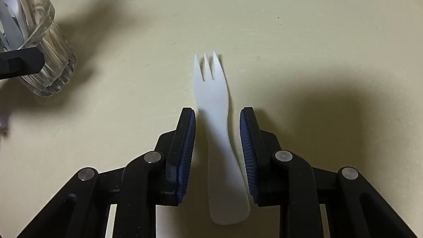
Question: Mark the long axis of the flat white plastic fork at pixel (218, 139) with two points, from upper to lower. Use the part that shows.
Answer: (204, 53) and (234, 224)

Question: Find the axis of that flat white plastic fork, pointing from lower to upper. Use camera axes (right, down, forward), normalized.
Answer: [-0.14, -0.90, 0.42]

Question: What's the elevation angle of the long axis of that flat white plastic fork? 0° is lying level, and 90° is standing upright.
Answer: 0°.

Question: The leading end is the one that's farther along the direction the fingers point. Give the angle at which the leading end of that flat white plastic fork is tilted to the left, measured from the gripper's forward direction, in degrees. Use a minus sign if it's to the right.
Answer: 11

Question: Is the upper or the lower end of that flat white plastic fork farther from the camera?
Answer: Upper.

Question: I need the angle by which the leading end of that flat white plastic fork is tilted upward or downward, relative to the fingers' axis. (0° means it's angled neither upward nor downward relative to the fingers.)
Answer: Up by 35°.

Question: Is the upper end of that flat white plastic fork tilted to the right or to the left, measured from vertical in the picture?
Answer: Left.

